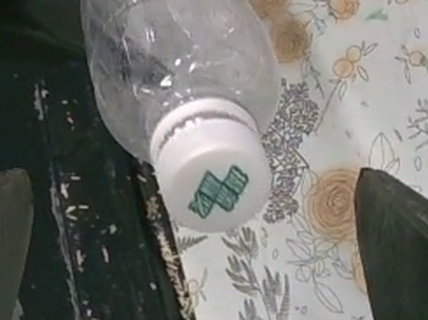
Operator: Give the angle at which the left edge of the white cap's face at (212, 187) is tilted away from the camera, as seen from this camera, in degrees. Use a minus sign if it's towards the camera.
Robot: -11
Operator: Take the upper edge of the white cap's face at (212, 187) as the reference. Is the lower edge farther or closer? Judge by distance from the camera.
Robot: Farther.
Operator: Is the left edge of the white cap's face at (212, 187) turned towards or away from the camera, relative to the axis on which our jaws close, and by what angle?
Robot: Towards by 8°.
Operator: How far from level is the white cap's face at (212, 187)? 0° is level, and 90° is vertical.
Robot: 62°.
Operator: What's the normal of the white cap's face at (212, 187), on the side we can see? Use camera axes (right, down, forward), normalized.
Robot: (0.15, 0.54, -0.83)
